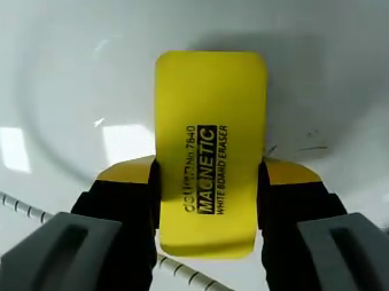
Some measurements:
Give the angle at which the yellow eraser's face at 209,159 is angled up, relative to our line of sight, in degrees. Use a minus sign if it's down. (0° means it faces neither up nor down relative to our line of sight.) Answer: -19
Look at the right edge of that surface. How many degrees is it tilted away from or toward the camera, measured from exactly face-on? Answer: toward by 2°
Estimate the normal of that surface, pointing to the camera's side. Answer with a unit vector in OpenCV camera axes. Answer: [-0.09, 0.26, -0.96]
